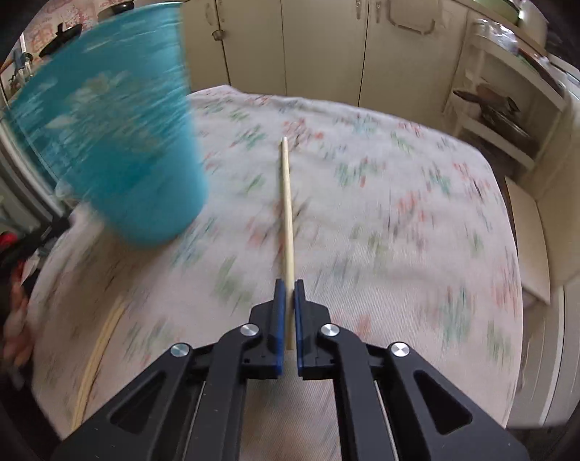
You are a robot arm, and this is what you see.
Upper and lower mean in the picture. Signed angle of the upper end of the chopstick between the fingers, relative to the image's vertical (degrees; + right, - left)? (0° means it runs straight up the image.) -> -2
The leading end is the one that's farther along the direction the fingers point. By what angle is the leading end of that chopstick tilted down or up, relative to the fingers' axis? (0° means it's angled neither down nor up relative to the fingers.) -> 42 degrees up
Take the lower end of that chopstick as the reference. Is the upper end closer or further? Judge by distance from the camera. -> further
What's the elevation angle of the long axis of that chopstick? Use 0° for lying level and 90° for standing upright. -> 2 degrees
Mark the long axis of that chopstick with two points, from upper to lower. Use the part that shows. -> (285, 136) and (291, 349)
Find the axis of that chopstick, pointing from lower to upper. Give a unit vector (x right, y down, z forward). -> x=-0.03, y=-0.83, z=0.55
